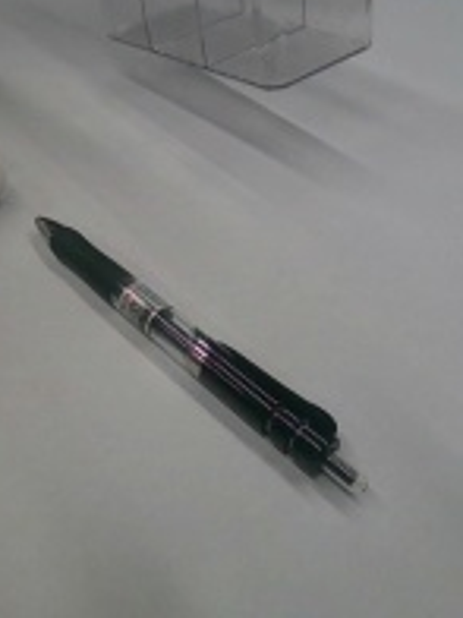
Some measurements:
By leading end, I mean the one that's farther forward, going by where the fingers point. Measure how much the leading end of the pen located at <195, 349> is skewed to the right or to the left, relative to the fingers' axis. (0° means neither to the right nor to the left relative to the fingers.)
left by 44°

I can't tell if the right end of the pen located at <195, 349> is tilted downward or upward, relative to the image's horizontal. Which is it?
down

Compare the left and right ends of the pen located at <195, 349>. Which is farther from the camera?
left

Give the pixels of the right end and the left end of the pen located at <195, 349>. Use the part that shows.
<366, 483> and <35, 223>

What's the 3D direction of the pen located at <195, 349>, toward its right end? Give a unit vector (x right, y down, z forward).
[0.72, 0.50, -0.48]

